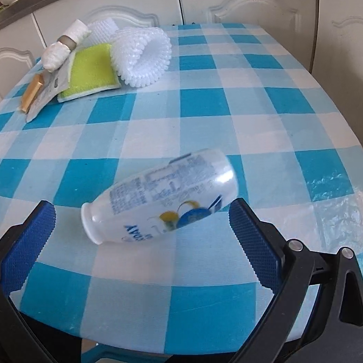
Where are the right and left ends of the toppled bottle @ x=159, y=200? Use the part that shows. x=231, y=163 and x=85, y=231
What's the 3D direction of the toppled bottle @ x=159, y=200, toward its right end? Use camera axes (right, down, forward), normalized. (0.90, -0.44, 0.02)
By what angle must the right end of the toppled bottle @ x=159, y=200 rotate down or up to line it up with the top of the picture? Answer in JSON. {"turn": "down", "degrees": 25}
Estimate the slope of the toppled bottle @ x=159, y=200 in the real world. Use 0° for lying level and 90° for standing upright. 10°
